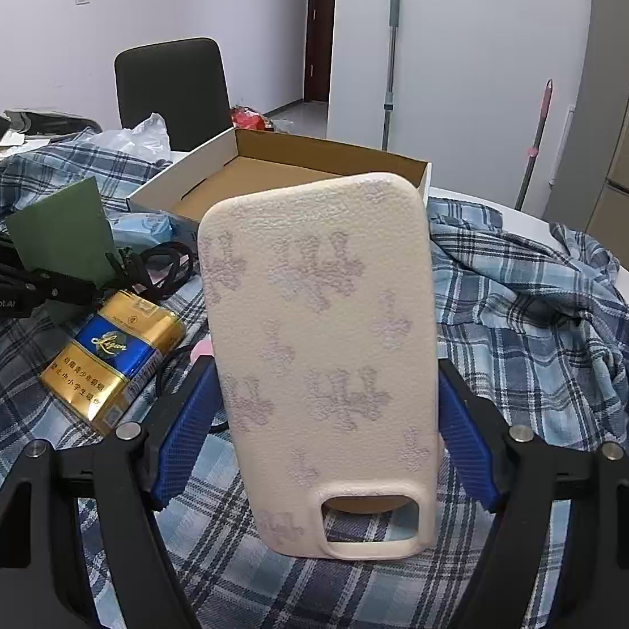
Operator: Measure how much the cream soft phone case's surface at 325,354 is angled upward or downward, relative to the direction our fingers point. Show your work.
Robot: Normal (right, down, forward): [-0.19, 0.15, -0.97]
Fingers: [0.01, -0.37, 0.93]
Result: Upward by 13 deg.
